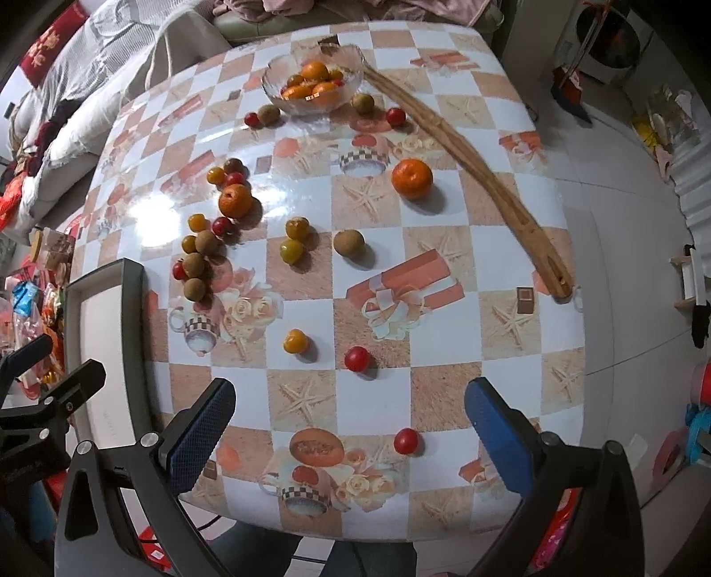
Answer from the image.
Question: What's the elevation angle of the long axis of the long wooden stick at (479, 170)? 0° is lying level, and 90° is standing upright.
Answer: 0°.

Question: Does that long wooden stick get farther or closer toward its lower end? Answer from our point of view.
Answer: Closer.

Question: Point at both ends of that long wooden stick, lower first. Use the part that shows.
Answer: (568, 299) and (360, 68)

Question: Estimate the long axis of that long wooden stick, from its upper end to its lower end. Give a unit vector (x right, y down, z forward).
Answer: [0.54, 0.82, -0.20]

